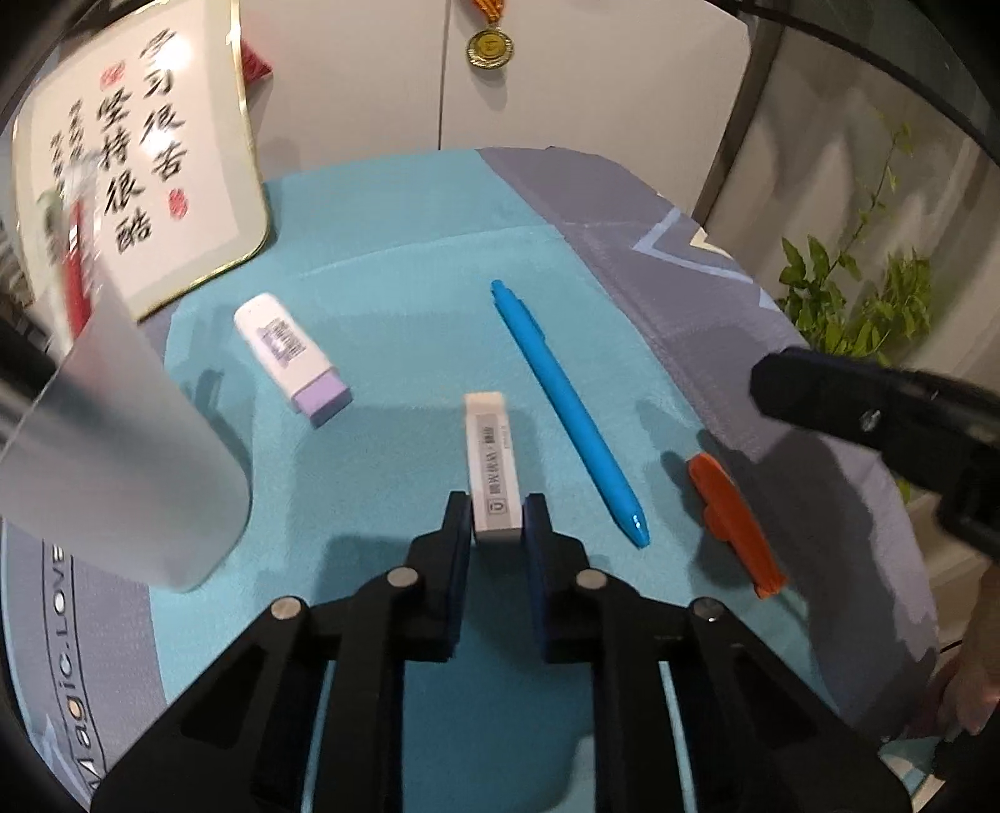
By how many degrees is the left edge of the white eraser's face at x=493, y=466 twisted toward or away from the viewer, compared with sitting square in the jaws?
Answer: 0°
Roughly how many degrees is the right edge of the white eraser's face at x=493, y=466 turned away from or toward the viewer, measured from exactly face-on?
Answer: 0°
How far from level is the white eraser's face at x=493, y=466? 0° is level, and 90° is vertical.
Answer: 5°
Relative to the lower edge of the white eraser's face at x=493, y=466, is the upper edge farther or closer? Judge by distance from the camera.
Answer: farther
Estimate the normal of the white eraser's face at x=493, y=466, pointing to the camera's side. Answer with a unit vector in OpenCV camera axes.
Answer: [0.01, -0.55, -0.84]
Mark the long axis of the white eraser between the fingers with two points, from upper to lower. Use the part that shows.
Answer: x=483, y=391 and x=501, y=544
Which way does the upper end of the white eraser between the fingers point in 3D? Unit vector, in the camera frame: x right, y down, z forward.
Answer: [-0.11, -0.83, 0.54]
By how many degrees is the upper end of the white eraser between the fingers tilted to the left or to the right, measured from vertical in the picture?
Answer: left by 7°
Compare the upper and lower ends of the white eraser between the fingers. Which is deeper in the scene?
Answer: upper
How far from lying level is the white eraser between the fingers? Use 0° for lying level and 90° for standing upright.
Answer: 0°
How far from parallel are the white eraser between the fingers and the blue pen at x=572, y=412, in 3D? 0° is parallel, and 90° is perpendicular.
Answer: 15°
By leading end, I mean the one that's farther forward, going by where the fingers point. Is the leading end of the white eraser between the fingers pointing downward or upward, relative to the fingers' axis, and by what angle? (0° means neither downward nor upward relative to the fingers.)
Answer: up by 42°
